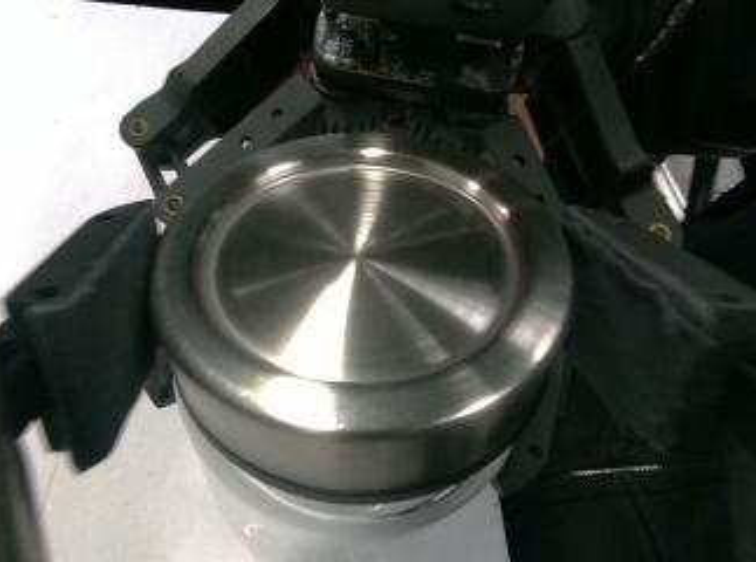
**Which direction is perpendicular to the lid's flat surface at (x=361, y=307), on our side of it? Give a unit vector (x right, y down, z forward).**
[0.05, -0.62, -0.79]

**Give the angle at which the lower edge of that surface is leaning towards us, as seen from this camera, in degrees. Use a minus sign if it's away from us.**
35

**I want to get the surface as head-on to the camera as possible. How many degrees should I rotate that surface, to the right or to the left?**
Turn it 2 degrees to the left

